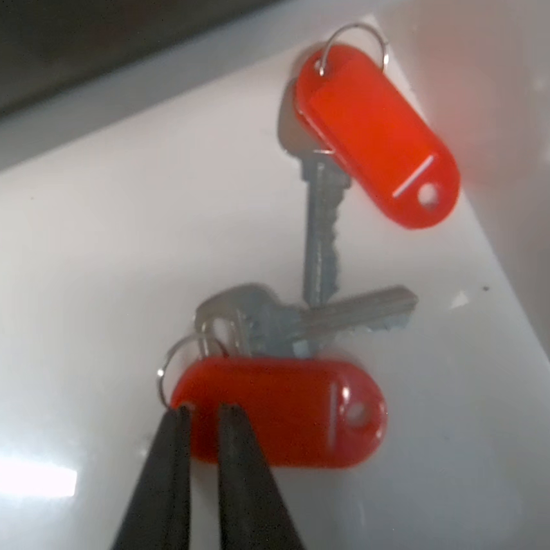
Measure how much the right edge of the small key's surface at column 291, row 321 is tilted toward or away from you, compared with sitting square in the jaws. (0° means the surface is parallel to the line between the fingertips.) 1° away from me
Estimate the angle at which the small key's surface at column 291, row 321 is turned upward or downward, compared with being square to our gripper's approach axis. 39° upward
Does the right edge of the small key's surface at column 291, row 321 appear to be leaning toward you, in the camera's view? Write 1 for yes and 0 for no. 0
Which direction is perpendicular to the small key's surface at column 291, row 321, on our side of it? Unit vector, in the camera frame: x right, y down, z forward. (0.19, -0.02, -0.98)
